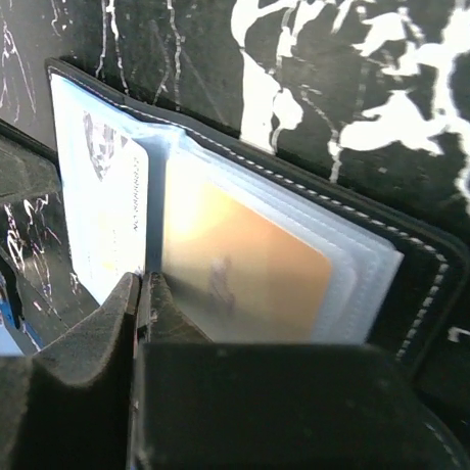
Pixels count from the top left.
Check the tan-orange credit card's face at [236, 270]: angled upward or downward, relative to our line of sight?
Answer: down
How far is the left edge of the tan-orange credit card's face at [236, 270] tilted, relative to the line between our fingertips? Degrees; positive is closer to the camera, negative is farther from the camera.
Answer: -54
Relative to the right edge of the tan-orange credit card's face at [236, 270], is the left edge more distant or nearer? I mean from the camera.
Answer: more distant
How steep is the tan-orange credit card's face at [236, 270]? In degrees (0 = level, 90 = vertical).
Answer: 4 degrees
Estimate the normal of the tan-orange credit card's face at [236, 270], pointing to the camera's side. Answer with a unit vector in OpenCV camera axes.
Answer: [-0.70, 0.29, -0.65]
